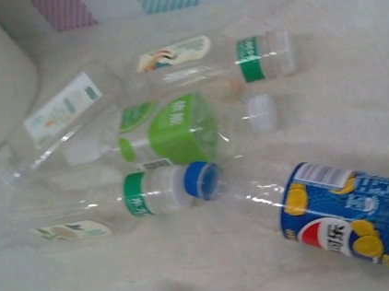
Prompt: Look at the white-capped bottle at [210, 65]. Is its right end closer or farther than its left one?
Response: closer

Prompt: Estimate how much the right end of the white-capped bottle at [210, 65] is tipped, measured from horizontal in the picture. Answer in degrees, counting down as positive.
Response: -8

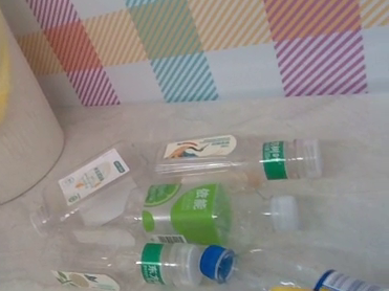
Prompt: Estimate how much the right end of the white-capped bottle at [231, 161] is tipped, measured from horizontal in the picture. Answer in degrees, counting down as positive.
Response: 0

